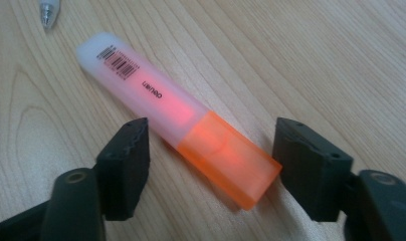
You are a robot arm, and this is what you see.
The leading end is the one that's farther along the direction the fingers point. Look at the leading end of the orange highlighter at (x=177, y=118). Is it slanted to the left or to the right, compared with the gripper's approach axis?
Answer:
left
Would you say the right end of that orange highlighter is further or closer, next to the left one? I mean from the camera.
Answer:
closer
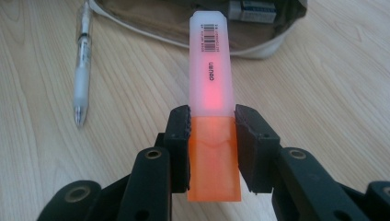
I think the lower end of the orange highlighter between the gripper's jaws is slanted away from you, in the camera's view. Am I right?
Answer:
no
